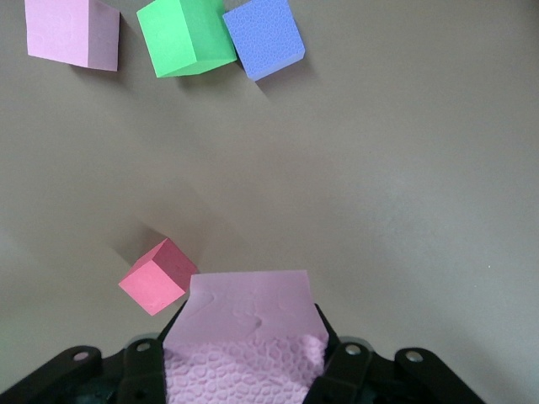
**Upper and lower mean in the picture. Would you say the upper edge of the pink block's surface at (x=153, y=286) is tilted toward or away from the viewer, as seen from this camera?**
toward

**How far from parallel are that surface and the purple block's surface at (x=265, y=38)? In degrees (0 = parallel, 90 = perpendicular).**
3°

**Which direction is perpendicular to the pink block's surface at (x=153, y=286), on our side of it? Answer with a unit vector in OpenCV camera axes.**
x=-0.02, y=0.32, z=-0.95

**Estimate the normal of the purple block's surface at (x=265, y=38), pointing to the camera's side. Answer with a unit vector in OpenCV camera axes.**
x=-0.07, y=0.32, z=-0.95

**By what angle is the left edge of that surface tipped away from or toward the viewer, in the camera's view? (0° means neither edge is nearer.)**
5° away

